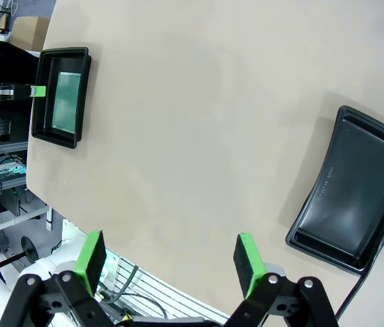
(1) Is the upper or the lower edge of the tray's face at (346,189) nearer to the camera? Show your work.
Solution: Normal (right, down, forward): (-0.38, 0.15, -0.91)
Result: The upper edge
